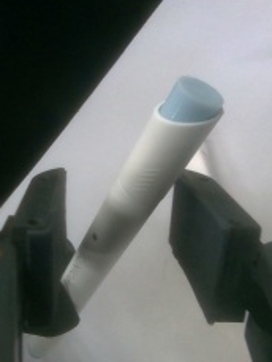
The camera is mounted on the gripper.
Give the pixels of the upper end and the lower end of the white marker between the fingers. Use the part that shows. column 209, row 86 and column 66, row 302
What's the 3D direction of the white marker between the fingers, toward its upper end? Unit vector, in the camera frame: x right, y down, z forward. x=0.43, y=-0.68, z=-0.60
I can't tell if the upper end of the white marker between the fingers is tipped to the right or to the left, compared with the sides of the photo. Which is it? Right
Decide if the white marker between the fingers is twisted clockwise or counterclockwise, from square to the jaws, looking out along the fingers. CW
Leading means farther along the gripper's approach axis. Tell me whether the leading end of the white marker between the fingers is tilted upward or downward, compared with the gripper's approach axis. Down
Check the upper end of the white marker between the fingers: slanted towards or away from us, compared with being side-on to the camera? Towards
